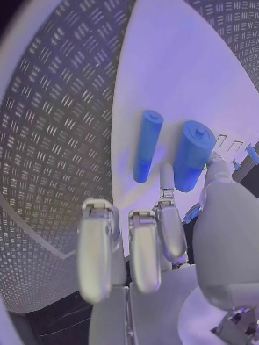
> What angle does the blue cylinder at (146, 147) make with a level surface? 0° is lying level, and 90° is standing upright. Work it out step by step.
Ends: lower (138, 182); upper (155, 111)
Axis, upper to lower (right, down, forward): x=-0.10, y=0.69, z=0.71
Up: x=0.32, y=0.68, z=-0.65
Result: 1°
